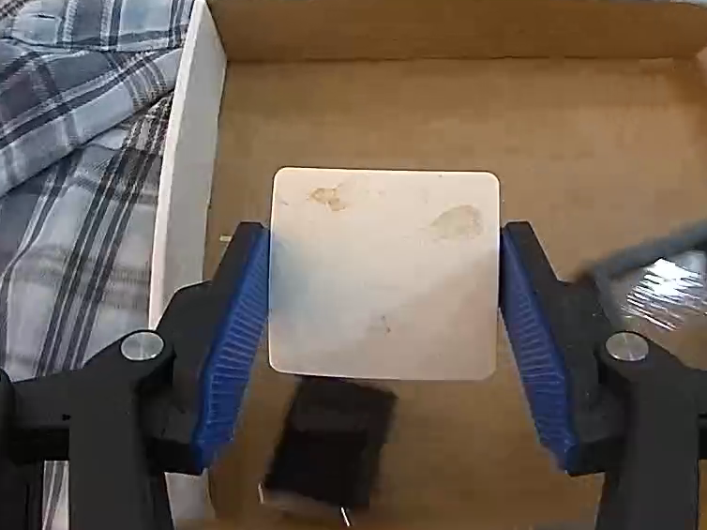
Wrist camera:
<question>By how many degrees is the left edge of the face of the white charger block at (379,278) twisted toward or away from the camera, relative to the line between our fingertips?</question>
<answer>away by 6 deg</answer>
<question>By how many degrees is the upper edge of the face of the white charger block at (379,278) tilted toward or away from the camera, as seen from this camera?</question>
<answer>toward by 5 deg</answer>
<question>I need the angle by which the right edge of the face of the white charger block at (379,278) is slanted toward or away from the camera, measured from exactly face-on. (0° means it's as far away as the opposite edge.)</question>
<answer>toward by 6 deg</answer>
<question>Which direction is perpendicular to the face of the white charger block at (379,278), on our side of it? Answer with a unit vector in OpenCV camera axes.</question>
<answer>x=-0.14, y=0.06, z=-0.99</answer>
